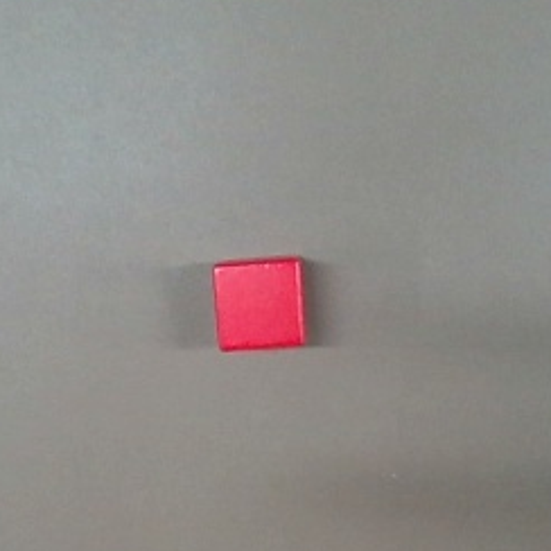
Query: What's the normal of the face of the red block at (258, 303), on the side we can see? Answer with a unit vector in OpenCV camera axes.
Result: x=-0.02, y=0.05, z=-1.00
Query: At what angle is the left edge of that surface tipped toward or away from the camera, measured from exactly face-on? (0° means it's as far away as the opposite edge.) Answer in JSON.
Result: {"direction": "away", "degrees": 2}
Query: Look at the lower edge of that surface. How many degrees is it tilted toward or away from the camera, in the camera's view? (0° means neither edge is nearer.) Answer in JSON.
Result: {"direction": "away", "degrees": 5}
